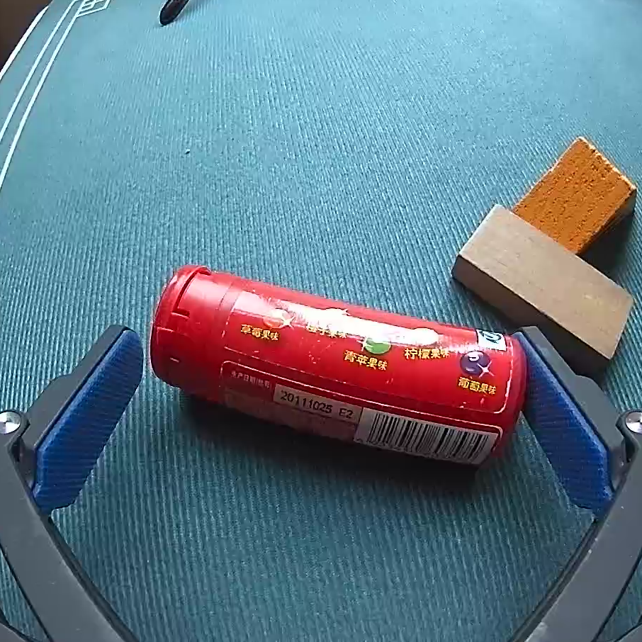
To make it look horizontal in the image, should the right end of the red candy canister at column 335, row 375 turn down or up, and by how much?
turn it 14° up
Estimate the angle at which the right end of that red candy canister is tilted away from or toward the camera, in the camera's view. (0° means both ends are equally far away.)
4° toward
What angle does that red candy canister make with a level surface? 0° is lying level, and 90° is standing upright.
1°
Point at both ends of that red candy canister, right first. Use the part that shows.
column 522, row 412 and column 152, row 318
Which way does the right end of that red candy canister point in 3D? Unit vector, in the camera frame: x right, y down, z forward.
(0.96, 0.25, -0.12)
